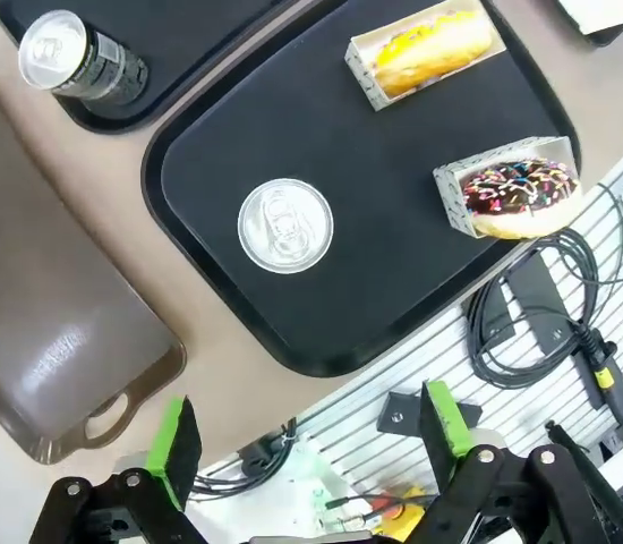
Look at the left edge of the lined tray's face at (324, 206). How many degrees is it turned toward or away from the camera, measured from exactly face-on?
toward by 3 deg
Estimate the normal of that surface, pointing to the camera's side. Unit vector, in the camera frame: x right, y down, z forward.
x=0.02, y=0.27, z=-0.96
